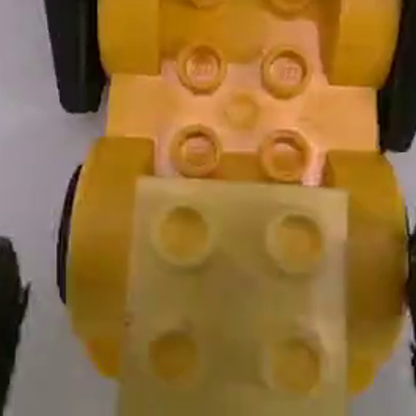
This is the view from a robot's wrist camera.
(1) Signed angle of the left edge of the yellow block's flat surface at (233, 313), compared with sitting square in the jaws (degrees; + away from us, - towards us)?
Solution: 5
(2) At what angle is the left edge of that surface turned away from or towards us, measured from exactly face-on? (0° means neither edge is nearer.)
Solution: 4° away from us
